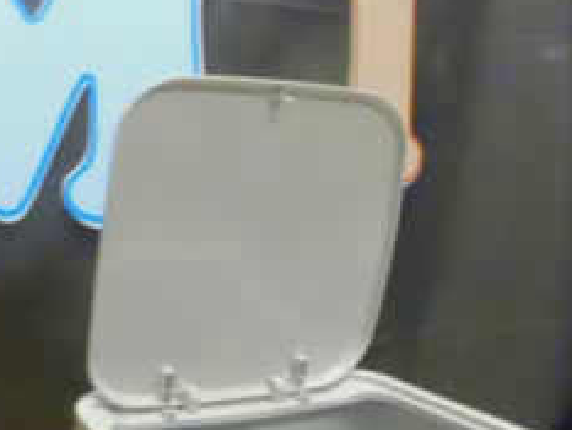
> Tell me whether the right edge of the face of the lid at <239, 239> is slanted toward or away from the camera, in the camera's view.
Away.
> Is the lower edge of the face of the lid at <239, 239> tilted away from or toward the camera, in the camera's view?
Away.
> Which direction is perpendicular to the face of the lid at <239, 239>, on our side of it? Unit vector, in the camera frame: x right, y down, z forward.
[0.57, 0.13, -0.81]
